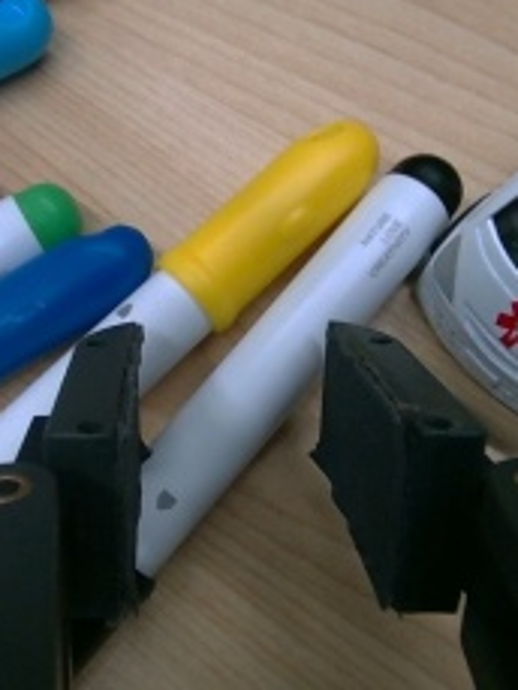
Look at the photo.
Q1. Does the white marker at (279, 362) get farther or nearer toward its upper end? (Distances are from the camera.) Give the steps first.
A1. Ends: upper (444, 162); lower (120, 553)
Axis, lower to upper (right, down, forward): (0.62, -0.75, 0.24)
Result: Farther.

